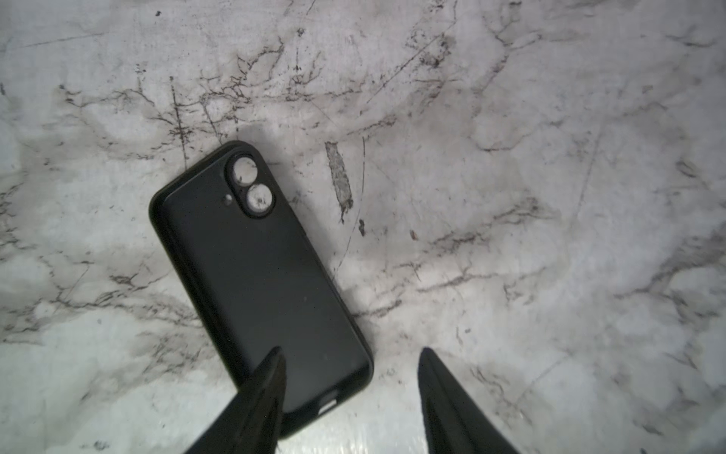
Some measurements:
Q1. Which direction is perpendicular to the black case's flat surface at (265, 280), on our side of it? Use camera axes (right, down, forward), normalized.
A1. x=0.00, y=-0.01, z=-1.00

